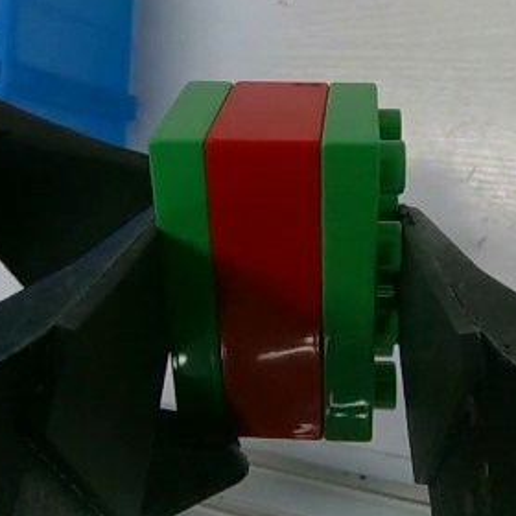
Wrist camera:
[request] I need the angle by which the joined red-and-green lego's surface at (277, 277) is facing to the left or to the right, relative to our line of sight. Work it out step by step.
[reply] Normal (right, down, forward): [-0.12, 0.52, -0.85]
Result: To the left by 6°
